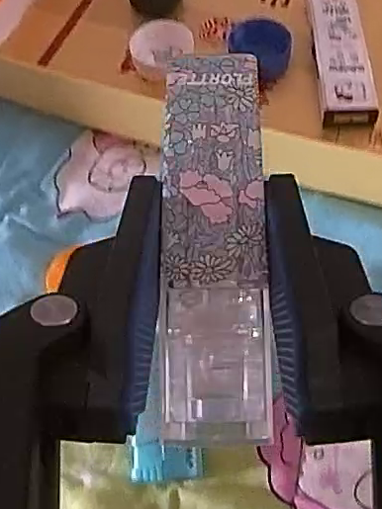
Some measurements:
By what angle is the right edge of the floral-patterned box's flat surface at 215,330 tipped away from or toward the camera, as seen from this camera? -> 3° toward
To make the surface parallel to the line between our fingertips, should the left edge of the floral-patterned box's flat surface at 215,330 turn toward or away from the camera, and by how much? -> turn it 3° toward the camera
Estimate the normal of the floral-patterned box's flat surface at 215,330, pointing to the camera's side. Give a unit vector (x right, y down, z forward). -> (-0.09, -0.20, -0.98)
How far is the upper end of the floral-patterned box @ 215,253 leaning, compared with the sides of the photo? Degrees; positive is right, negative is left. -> 0
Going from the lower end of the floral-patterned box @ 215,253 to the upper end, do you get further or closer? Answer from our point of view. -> further
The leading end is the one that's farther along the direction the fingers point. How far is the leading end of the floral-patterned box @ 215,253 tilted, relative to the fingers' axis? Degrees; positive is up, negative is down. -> 41
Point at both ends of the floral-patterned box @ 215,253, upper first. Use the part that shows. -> 215,53 and 216,451
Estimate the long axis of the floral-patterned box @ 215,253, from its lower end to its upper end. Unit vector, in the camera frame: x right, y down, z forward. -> (0.01, -0.97, 0.24)
